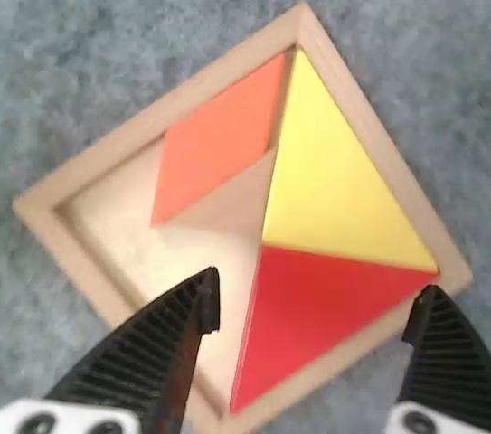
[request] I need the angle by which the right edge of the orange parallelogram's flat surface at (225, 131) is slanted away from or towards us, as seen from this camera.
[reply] 0°.
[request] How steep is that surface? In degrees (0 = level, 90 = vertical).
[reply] 1°.
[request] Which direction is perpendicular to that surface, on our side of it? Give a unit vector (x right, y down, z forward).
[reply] (0.06, 0.16, -0.99)
